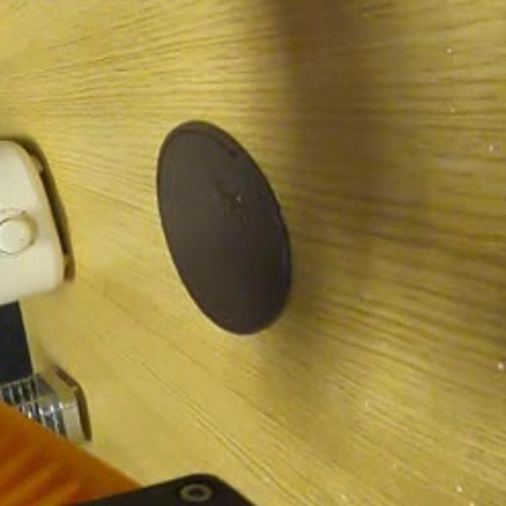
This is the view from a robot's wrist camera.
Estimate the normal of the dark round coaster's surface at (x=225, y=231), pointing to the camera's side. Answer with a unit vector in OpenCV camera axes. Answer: x=-0.79, y=0.32, z=-0.52
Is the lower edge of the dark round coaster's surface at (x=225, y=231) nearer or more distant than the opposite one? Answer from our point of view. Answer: More distant.
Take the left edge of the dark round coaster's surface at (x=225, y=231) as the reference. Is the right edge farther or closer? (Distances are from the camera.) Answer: Closer.
